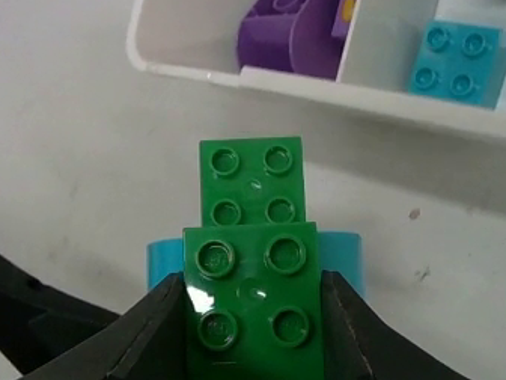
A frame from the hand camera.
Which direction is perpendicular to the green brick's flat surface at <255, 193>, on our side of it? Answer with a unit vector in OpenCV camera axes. x=-0.05, y=-0.29, z=-0.95
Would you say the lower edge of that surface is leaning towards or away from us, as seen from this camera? towards us
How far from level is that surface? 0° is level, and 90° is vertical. 37°
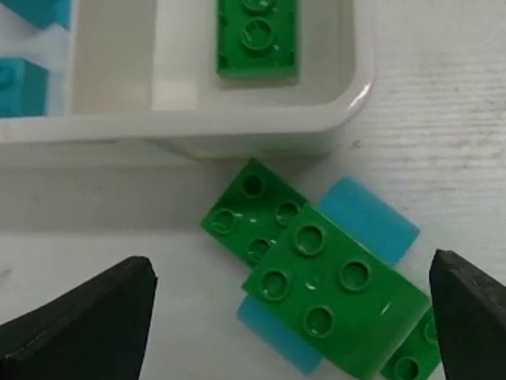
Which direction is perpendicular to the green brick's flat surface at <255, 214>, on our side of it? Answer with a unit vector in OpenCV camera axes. x=-0.34, y=-0.15, z=-0.93
